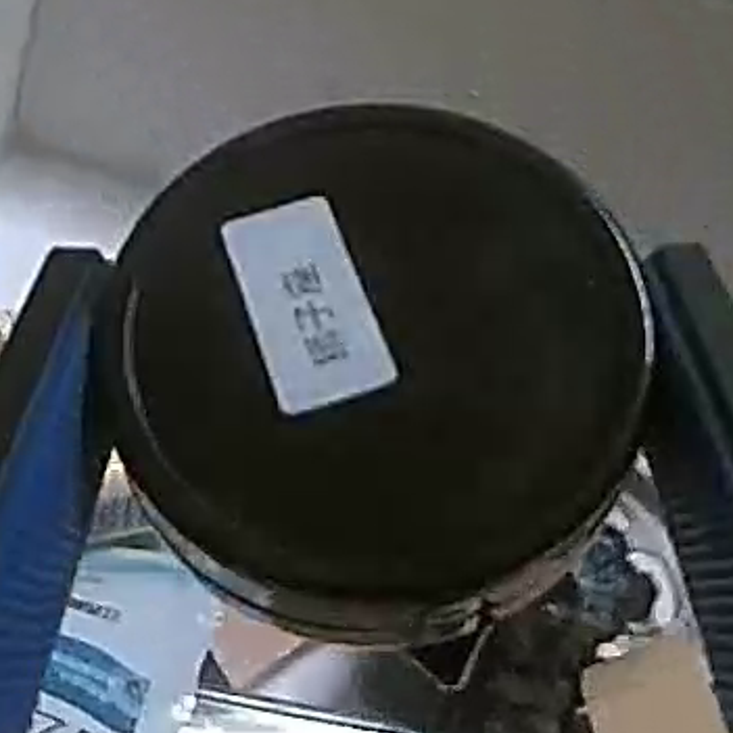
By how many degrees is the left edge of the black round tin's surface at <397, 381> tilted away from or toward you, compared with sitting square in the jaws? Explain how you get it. Normal (right, down, forward): [-0.06, -0.38, -0.92]
Line between the fingertips: [1.00, 0.00, 0.02]
Result: Away by 4 degrees.
